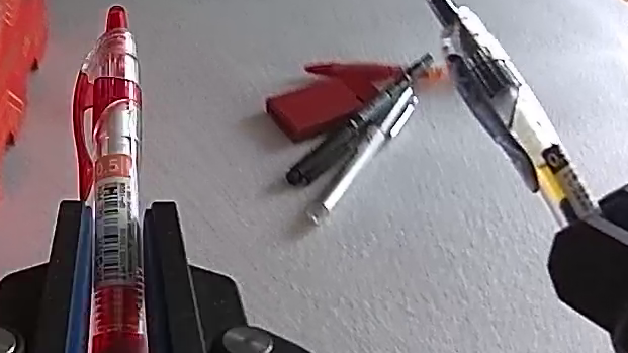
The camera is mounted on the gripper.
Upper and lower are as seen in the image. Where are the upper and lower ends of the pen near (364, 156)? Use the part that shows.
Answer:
(414, 90) and (310, 220)
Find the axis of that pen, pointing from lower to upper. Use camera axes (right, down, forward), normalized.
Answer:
[0.49, -0.54, 0.68]
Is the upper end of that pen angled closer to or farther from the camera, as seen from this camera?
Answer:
Farther from the camera
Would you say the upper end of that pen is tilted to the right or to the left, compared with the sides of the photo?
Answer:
To the right
